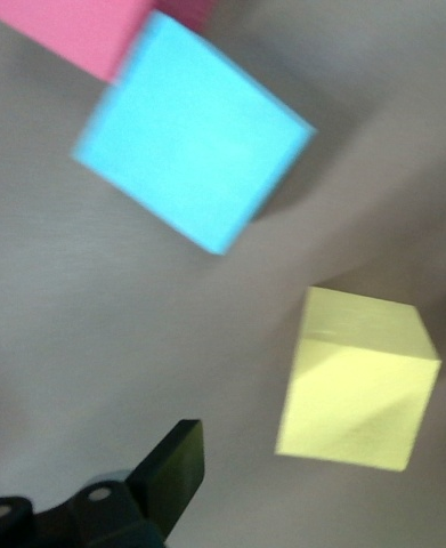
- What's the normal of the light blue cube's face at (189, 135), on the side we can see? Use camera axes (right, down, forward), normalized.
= x=-0.23, y=0.31, z=-0.92
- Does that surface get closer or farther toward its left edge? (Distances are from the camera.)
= Farther
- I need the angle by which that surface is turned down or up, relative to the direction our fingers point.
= Down by 14°
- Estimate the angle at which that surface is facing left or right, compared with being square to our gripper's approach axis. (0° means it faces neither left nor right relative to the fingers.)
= Right by 3°
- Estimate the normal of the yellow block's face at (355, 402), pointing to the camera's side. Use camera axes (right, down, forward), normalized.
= x=-0.23, y=0.30, z=-0.93
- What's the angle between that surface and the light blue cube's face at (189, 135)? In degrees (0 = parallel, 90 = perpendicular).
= 1°
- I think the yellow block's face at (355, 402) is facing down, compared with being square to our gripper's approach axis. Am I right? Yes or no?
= Yes
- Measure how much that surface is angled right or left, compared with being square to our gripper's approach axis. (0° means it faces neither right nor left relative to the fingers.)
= Right by 3°
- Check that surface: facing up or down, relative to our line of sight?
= Down
